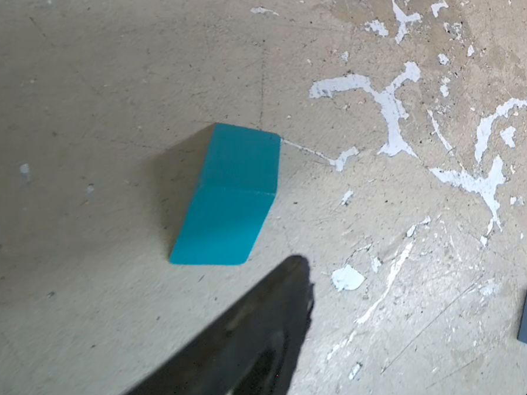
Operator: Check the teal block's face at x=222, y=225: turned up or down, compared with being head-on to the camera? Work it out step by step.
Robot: Normal (right, down, forward): x=-0.02, y=0.69, z=-0.73
Result: Down.
